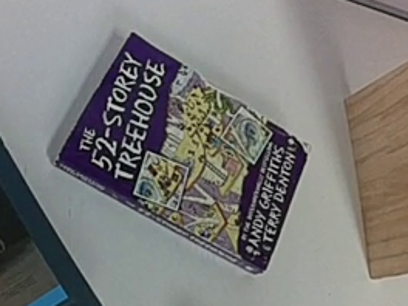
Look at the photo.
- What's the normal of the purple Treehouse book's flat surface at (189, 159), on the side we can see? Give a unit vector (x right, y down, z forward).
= [0.41, -0.28, -0.87]
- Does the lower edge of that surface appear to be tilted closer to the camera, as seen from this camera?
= yes
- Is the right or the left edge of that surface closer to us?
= left
